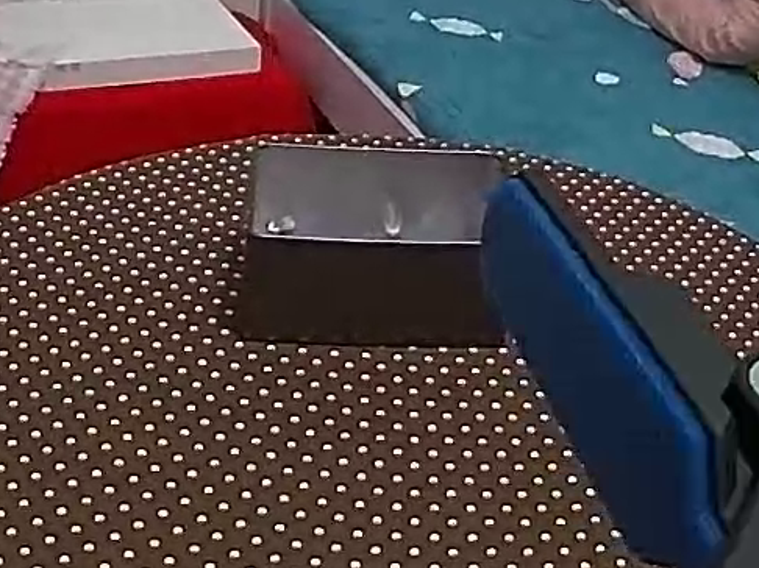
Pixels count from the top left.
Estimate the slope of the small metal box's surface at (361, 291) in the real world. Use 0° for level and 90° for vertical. 89°
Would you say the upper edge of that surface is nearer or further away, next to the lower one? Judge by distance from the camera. nearer
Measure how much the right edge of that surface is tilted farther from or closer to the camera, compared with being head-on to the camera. 4° farther
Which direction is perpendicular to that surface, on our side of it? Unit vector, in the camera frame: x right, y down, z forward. (0.07, 0.61, -0.79)
